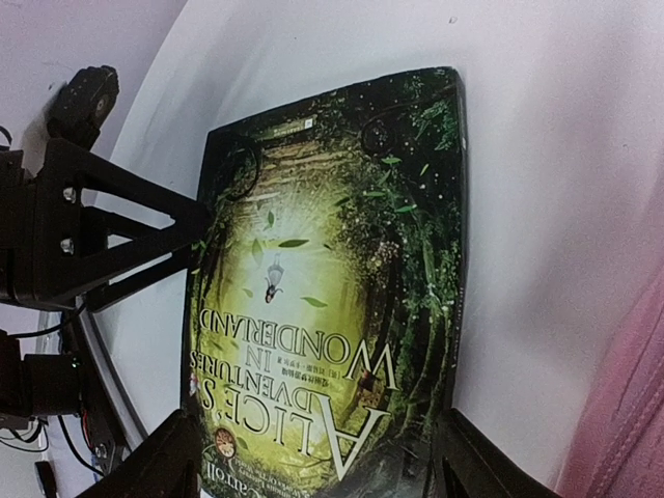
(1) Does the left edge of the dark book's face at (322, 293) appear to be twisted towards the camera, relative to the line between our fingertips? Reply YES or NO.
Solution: NO
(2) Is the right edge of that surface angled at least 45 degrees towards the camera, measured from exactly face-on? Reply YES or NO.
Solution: NO
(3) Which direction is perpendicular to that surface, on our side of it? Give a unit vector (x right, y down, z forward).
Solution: (-0.56, -0.14, -0.81)
